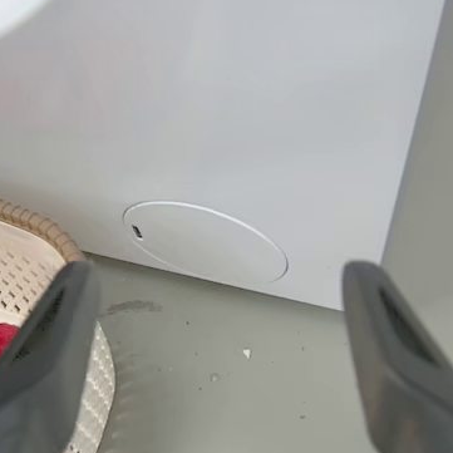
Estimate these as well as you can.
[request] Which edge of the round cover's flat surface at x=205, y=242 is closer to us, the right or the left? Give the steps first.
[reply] Normal (right, down, forward): x=-0.27, y=0.84, z=-0.47
Result: the right edge
